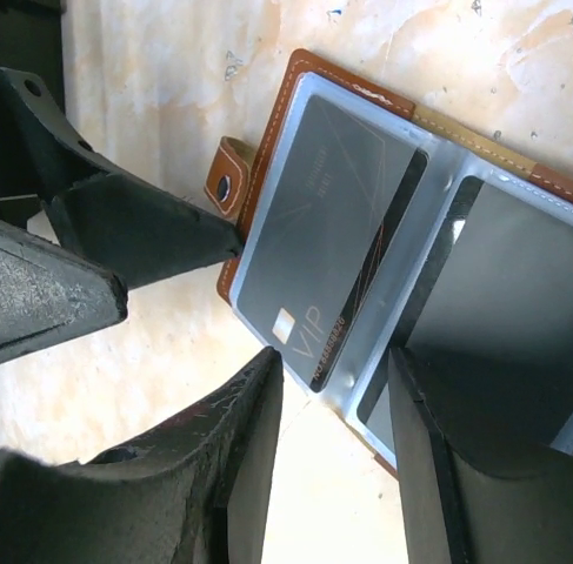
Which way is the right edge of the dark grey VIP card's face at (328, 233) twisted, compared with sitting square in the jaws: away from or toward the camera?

Toward

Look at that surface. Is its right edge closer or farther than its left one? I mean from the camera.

Closer

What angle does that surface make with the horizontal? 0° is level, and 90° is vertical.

1 degree

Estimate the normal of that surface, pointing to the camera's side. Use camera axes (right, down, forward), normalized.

(-0.73, 0.05, -0.68)

